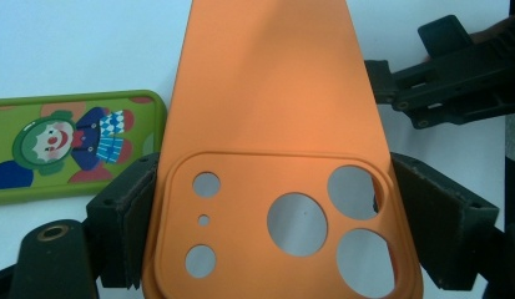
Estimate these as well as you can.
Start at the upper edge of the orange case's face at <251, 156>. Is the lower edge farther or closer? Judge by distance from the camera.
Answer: Closer.
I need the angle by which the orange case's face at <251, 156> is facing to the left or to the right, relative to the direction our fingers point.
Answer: 2 deg to the right.
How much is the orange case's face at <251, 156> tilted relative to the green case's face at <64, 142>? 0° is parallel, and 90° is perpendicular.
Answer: 2 deg.
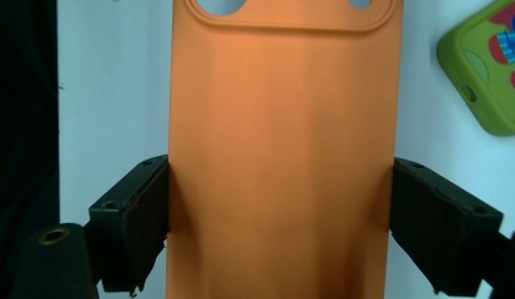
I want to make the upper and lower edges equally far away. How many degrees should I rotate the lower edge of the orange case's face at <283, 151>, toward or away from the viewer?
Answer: Turn it 3 deg toward the viewer.
